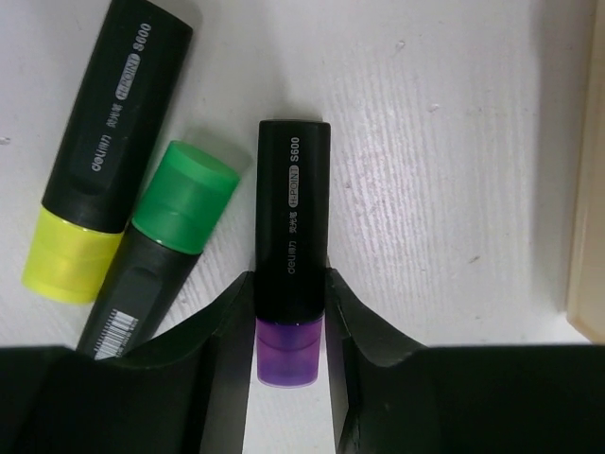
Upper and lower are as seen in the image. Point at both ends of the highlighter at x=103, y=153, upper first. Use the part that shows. x=155, y=5 and x=53, y=300
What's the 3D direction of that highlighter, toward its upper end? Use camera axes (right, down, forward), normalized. (0.45, -0.86, -0.24)
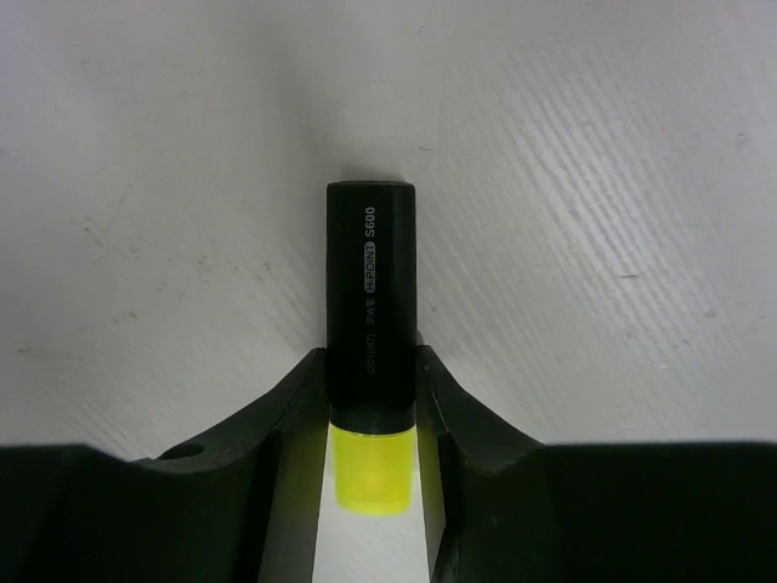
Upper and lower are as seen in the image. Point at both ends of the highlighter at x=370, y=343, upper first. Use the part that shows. x=363, y=181 and x=377, y=515
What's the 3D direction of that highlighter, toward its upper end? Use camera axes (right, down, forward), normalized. (-0.03, -0.98, -0.20)
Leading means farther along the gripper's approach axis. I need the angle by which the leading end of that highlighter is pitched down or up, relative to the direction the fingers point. up by 52 deg
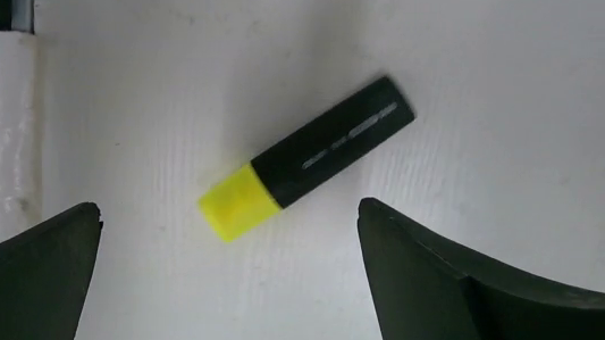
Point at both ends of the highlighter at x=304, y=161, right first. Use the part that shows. x=403, y=95 and x=210, y=224
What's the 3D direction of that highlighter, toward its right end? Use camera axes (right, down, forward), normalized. (0.83, -0.56, -0.07)
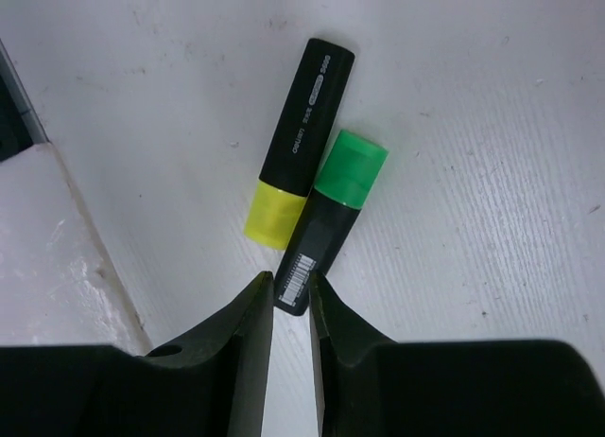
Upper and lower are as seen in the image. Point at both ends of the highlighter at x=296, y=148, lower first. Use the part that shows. x=263, y=244 and x=332, y=43
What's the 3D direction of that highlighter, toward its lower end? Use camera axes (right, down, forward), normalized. (-0.34, 0.91, 0.24)
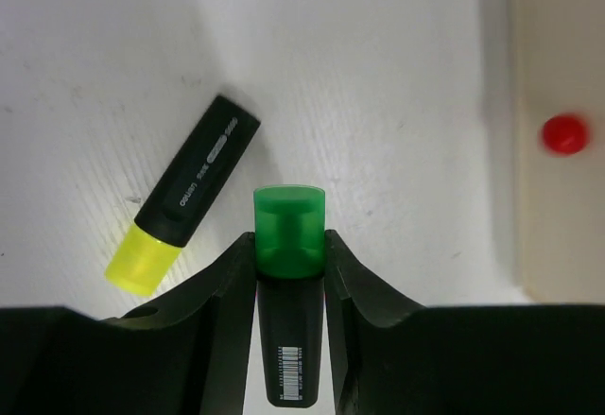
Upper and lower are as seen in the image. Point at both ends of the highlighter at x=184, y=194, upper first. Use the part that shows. x=240, y=107 and x=123, y=288
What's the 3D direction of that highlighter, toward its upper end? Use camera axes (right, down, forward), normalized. (0.56, -0.82, -0.10)
